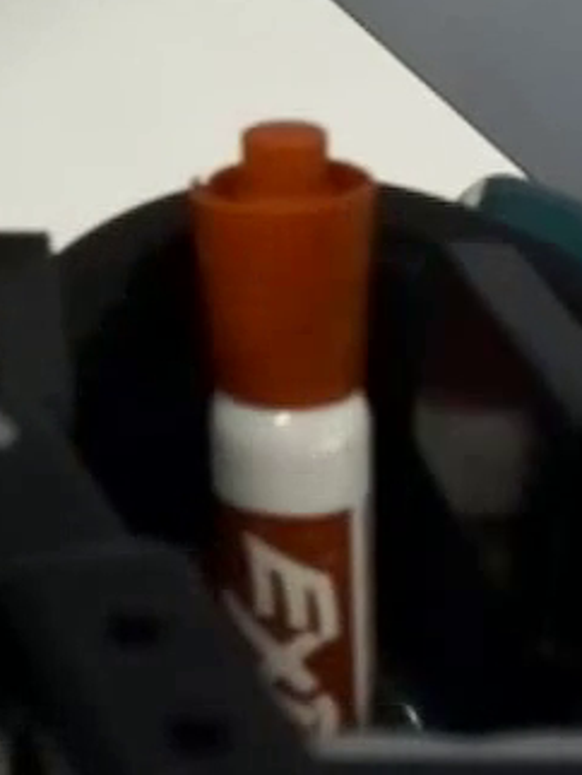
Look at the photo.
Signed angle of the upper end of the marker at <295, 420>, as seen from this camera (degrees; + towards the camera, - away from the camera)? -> 9
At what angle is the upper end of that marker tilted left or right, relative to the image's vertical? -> Left by 2 deg
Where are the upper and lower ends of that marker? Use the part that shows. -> <285, 122> and <305, 735>
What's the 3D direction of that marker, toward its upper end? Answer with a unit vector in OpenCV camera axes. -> [-0.02, -0.99, -0.14]
